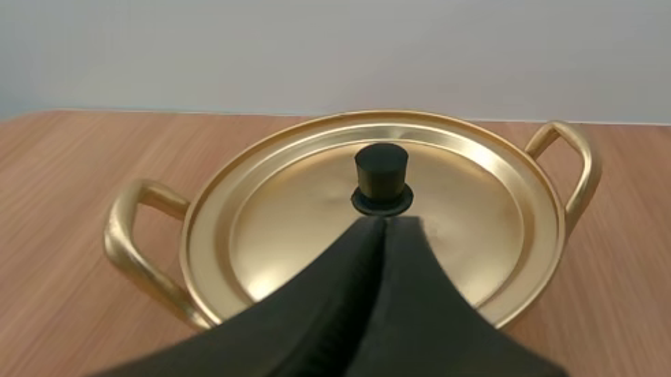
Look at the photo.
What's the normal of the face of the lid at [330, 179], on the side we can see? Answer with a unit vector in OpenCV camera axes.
x=-0.07, y=-0.82, z=-0.57

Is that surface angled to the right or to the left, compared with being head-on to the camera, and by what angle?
8° left

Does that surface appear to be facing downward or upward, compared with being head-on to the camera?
up

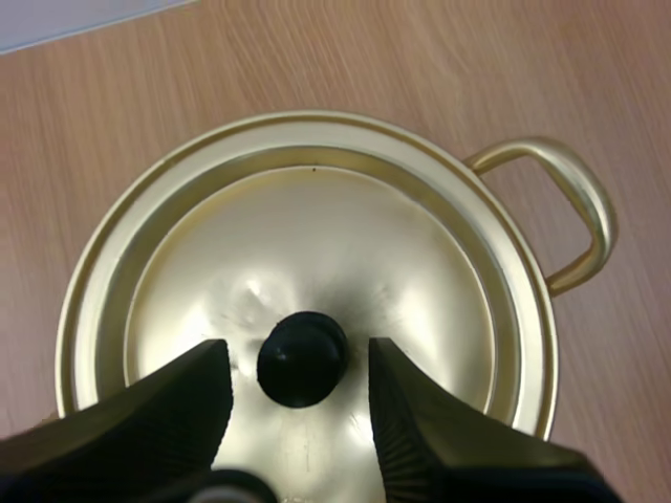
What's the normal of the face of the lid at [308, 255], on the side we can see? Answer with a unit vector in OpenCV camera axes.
x=-0.08, y=-0.16, z=-0.98

